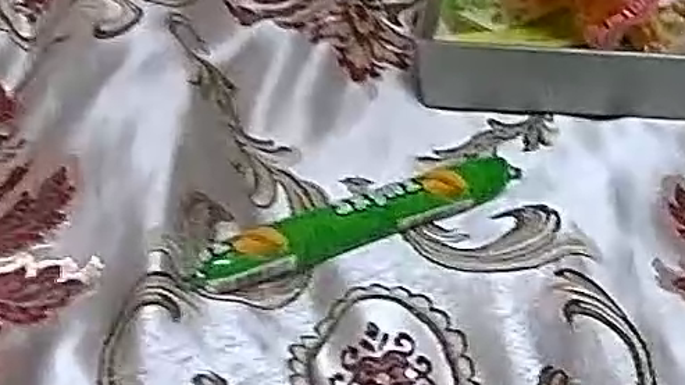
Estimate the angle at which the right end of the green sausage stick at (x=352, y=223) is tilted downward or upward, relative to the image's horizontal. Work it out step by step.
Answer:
Ends: right (x=515, y=166); left (x=190, y=279)
Result: 19 deg upward.
